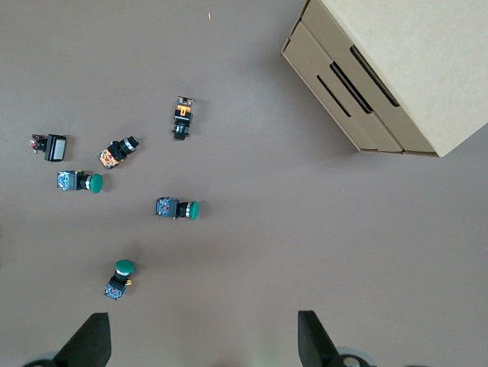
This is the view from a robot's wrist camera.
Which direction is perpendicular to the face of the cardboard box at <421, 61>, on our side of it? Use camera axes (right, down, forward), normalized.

(0.01, 0.12, -0.99)

